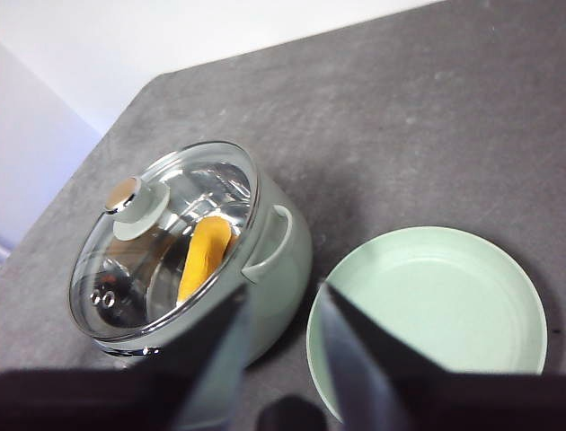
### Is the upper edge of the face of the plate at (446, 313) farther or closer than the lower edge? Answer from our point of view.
farther

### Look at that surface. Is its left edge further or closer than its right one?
further

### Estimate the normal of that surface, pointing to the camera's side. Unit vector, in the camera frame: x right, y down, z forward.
(-0.51, -0.54, -0.67)

